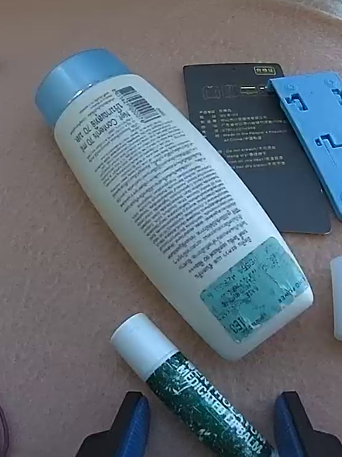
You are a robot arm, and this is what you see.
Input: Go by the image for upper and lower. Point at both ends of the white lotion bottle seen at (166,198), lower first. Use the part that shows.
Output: (272,336) and (57,65)
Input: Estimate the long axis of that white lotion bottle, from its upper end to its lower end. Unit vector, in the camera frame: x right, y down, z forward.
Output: x=0.57, y=0.75, z=-0.33
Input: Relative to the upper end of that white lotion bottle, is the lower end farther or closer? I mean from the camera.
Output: Closer.
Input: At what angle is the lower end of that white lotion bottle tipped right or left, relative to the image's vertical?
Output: Right by 38°.
